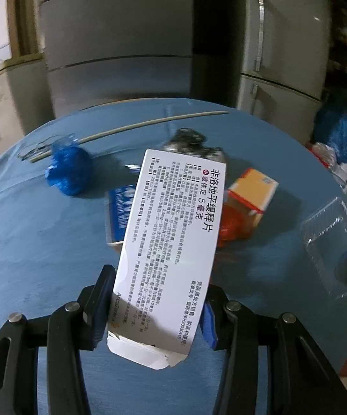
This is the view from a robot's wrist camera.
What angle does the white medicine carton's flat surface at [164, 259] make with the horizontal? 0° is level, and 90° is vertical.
29°
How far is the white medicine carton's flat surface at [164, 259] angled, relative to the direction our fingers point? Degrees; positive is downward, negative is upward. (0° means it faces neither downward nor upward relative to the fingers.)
-27
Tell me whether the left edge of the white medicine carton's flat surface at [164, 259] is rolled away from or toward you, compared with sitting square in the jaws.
Away
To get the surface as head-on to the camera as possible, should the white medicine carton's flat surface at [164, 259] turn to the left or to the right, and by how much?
Turn it right by 5°
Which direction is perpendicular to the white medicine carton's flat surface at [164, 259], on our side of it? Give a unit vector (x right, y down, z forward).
[-0.05, -0.25, -0.97]
